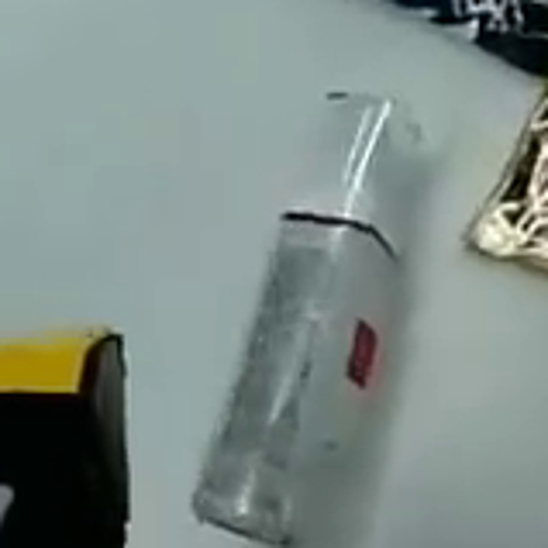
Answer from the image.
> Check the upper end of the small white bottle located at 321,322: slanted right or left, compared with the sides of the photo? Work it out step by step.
Ends: upper 386,100; lower 264,542
Result: right
